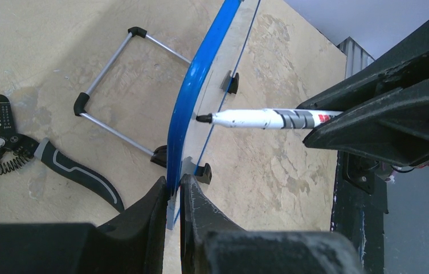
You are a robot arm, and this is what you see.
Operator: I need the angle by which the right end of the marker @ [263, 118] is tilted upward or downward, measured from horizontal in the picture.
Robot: down by 1°
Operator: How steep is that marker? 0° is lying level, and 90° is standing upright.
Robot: 5°
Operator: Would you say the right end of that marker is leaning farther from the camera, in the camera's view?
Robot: yes
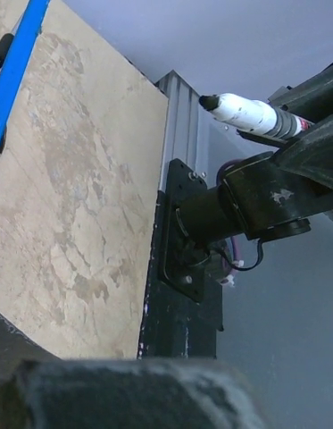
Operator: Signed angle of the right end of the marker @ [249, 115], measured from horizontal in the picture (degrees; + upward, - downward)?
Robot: -18
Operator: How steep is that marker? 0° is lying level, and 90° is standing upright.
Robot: 2°
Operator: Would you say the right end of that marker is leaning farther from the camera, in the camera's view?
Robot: yes
